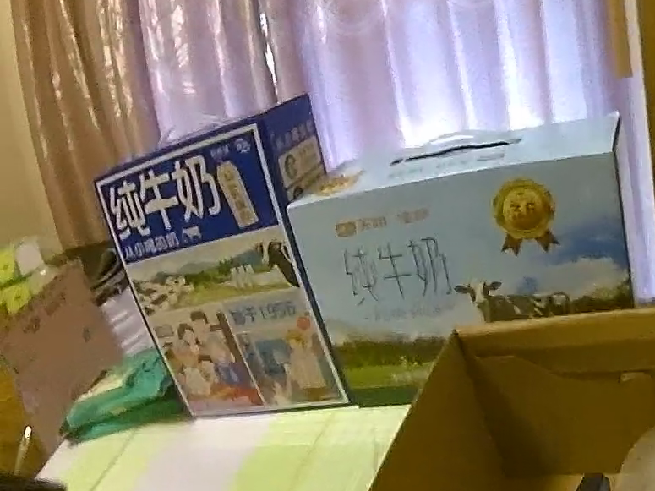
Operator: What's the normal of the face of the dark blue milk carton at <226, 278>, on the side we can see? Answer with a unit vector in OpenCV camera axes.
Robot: [-0.39, 0.39, -0.83]
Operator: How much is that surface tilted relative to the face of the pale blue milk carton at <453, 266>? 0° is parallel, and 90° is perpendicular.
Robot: 2°
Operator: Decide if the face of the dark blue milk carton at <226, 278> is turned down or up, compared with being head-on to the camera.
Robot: down
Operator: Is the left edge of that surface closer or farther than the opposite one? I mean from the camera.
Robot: farther
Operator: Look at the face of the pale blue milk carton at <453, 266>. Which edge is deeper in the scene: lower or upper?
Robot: lower
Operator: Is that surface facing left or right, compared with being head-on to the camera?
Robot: left
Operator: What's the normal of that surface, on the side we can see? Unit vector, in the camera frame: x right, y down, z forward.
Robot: [-0.43, 0.38, -0.82]
